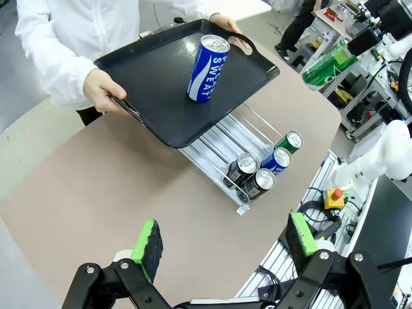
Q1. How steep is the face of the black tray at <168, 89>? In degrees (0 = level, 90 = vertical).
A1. 1 degree.

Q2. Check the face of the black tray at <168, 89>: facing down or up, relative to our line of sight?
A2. Up.

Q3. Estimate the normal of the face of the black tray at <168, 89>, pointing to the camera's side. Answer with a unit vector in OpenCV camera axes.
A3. [0.23, -0.43, -0.87]

